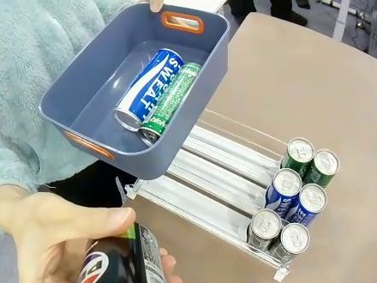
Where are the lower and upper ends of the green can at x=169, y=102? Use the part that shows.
x=143, y=141 and x=195, y=62
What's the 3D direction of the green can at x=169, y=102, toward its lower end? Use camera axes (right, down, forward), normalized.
x=-0.44, y=0.76, z=-0.48
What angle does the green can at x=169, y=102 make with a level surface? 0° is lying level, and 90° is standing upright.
2 degrees
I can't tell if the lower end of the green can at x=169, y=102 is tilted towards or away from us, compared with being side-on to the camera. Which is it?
towards
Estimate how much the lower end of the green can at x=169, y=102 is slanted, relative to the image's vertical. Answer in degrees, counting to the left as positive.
33
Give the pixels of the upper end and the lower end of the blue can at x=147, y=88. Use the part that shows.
x=174, y=51 and x=122, y=125
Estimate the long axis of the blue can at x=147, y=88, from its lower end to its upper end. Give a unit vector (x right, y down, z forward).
x=0.46, y=-0.78, z=0.43
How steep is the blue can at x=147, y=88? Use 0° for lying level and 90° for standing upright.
1 degree
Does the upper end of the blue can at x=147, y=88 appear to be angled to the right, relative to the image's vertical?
yep
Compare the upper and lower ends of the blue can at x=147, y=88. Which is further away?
upper
